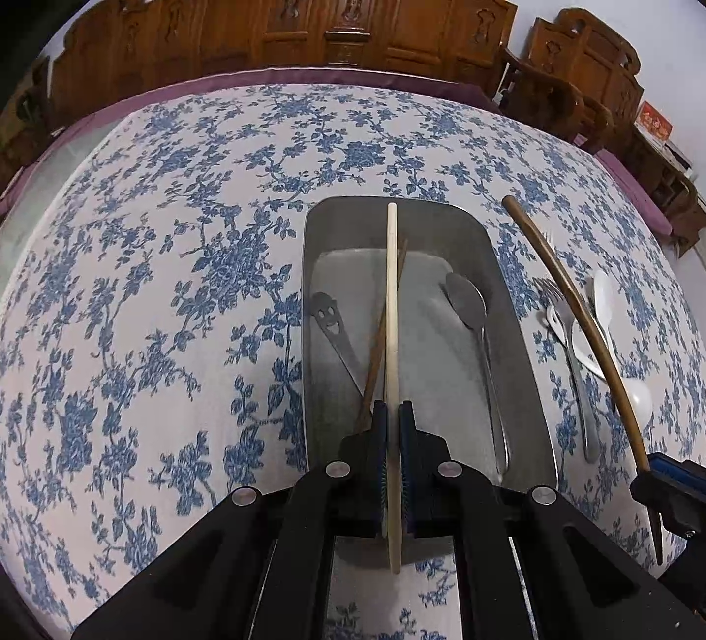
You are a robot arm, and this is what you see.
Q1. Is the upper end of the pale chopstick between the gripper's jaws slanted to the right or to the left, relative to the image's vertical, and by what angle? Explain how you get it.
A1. Ends: upper 390,202; lower 395,573
Result: To the left by 1 degree.

